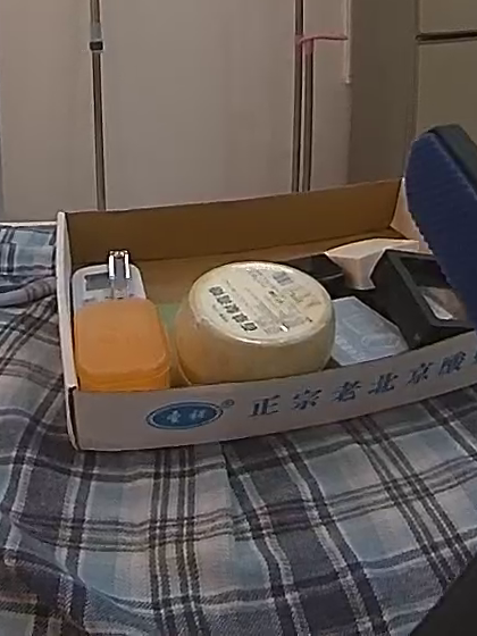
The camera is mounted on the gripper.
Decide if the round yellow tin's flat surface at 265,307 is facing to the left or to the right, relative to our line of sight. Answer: right
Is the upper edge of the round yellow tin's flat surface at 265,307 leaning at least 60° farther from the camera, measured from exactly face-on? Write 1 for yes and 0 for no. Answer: 0
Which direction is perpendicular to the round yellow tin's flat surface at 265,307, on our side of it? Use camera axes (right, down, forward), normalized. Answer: (0.11, -0.77, -0.63)
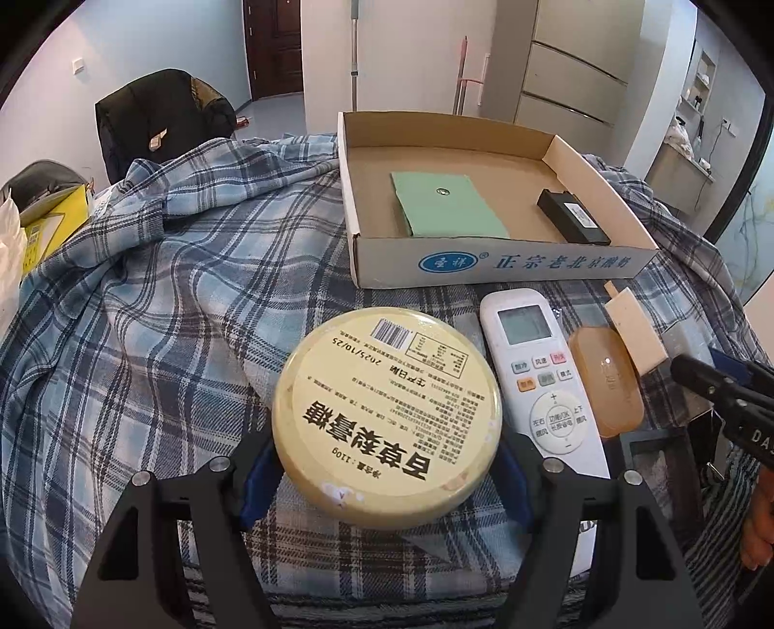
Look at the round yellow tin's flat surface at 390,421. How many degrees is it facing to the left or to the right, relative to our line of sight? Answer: 6° right
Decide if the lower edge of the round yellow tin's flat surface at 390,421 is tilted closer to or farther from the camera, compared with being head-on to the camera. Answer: closer
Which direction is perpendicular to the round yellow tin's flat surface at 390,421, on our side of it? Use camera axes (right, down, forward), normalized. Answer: (0.10, -0.61, -0.79)
